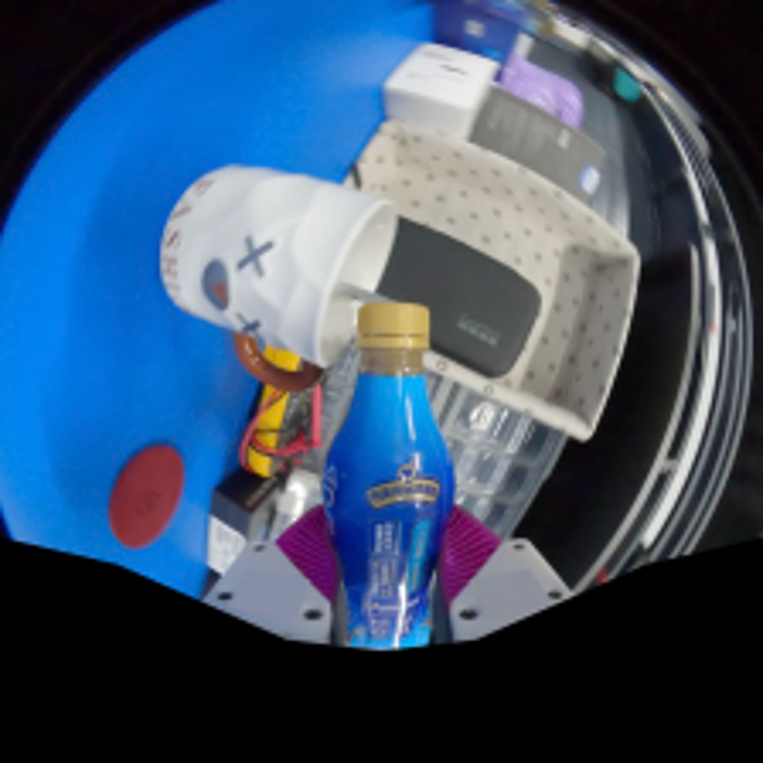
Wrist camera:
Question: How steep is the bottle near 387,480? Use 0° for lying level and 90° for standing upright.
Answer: 23°

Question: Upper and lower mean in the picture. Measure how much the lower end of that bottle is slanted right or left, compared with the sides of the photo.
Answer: 1° left

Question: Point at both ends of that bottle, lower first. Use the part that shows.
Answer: 384,649 and 389,304

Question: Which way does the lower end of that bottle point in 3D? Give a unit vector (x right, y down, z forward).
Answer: (-0.01, 1.00, -0.05)

